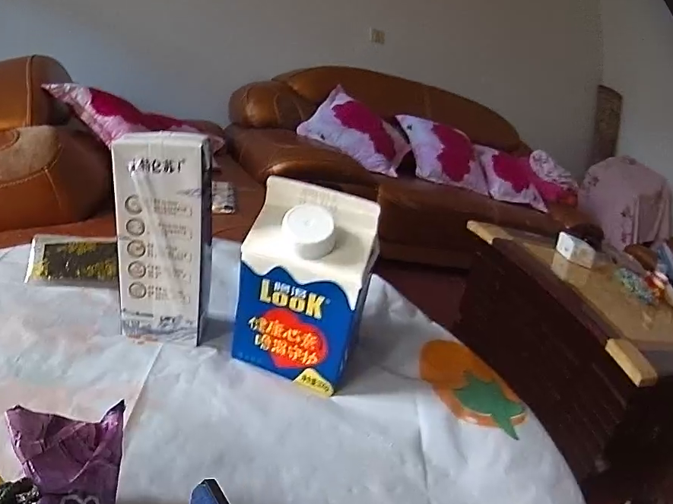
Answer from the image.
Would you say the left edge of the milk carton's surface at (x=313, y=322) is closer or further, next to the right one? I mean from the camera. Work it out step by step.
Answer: Normal (right, down, forward): [-0.22, 0.28, -0.94]
Result: further
